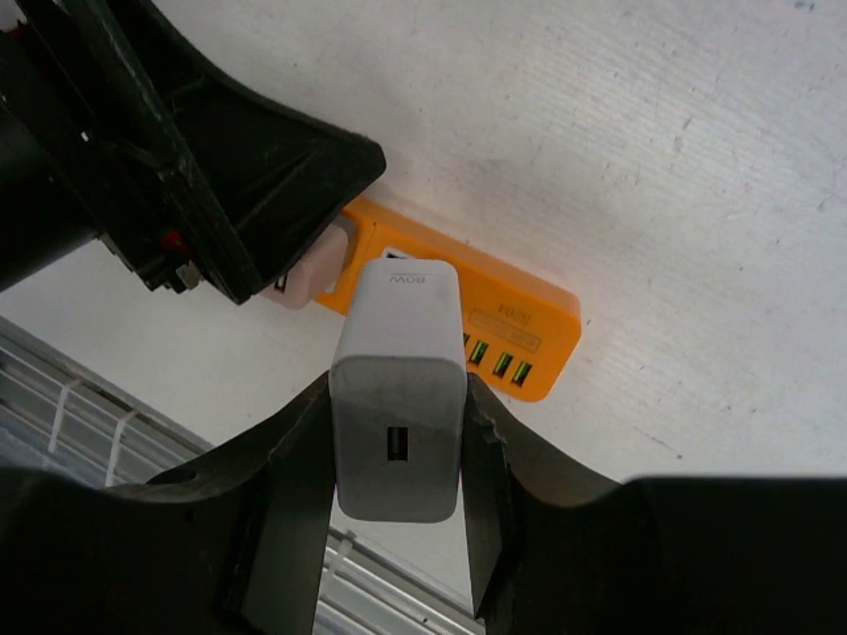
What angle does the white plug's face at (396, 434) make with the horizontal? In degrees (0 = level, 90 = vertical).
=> 15°
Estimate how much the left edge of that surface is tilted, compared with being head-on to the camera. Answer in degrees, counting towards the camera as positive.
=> -3
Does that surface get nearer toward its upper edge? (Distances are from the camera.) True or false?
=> true
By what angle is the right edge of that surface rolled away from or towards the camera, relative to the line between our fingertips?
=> away from the camera by 1°
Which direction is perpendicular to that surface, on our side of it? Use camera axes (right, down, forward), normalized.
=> (0.01, 0.40, -0.92)
